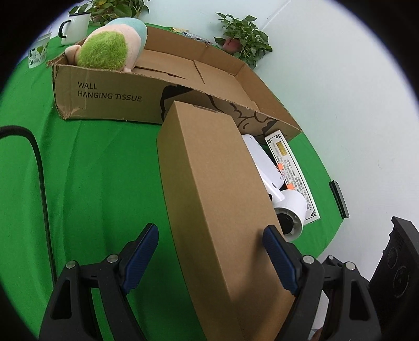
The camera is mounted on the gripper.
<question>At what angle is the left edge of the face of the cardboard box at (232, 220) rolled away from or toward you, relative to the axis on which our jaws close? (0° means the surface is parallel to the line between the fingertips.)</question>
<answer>Toward by 22 degrees</answer>
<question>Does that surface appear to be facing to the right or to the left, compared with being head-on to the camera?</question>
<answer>Right</answer>
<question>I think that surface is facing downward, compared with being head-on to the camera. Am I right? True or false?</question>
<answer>False</answer>
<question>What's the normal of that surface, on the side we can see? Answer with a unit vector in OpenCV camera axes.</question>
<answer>(0.39, -0.55, -0.74)</answer>
